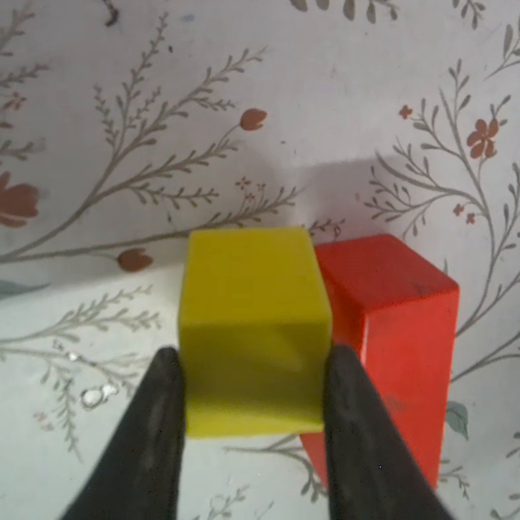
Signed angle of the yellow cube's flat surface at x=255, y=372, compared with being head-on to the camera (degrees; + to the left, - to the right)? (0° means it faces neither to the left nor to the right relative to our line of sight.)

-3

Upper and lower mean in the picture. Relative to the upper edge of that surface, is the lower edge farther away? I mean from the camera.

Yes

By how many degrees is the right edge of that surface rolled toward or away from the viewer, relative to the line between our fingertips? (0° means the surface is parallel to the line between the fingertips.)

2 deg away from the viewer

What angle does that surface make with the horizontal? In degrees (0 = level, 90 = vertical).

17 deg

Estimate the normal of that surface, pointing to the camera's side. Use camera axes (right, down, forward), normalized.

(0.05, 0.51, -0.86)

